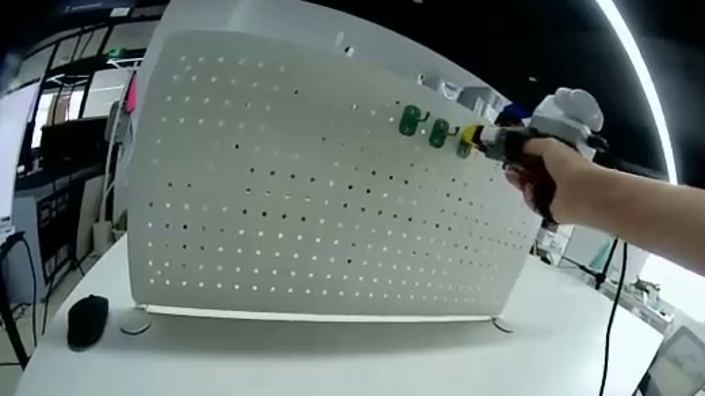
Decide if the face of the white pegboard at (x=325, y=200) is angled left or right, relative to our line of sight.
Right

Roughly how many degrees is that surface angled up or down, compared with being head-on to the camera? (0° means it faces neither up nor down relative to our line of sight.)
Down by 12 deg

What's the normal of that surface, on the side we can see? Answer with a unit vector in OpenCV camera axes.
x=0.30, y=0.20, z=-0.93

